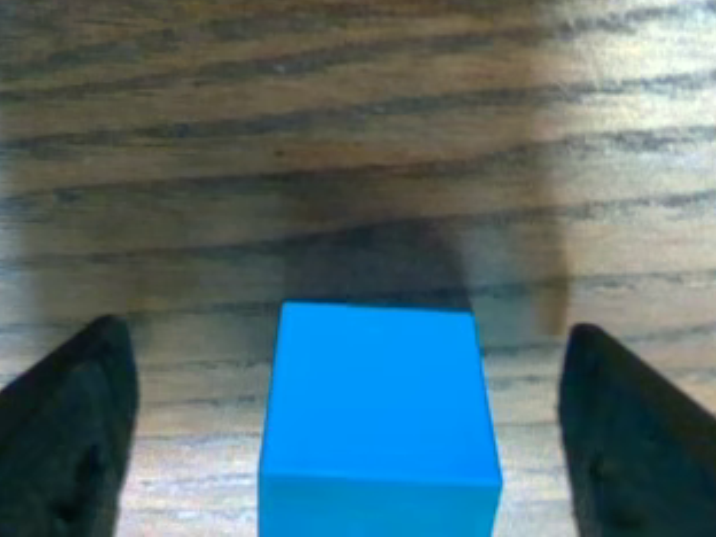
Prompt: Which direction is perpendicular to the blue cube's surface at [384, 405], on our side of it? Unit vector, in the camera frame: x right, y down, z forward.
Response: [0.07, -0.75, -0.66]

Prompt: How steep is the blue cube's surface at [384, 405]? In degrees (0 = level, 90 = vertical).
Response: 86 degrees

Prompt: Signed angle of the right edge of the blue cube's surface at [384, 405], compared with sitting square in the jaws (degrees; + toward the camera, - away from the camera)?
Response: -2

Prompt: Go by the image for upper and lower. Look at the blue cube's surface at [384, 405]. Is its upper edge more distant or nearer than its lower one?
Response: more distant

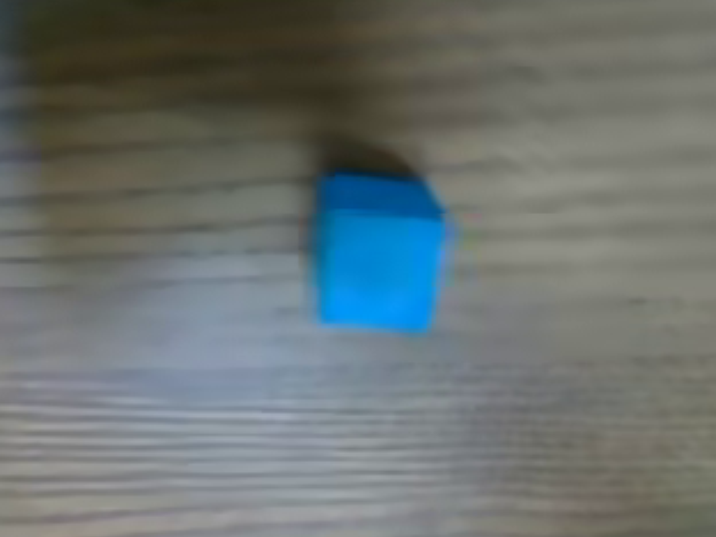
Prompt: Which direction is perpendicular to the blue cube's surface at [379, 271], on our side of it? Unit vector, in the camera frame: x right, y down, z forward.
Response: [0.08, 0.33, -0.94]

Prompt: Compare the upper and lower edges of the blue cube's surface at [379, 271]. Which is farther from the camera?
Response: the lower edge

